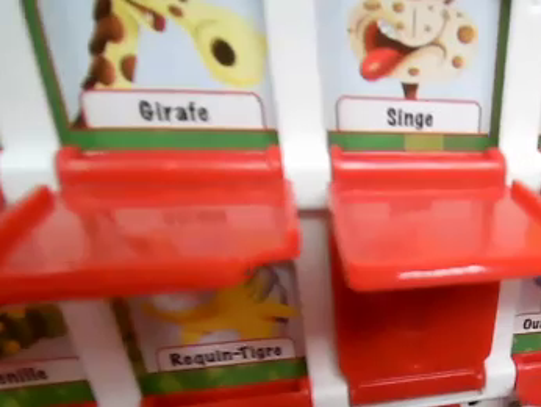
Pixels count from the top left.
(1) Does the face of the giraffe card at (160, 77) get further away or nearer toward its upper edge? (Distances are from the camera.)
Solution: nearer
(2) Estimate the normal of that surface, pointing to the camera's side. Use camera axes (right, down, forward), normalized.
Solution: [-0.04, 0.31, -0.95]
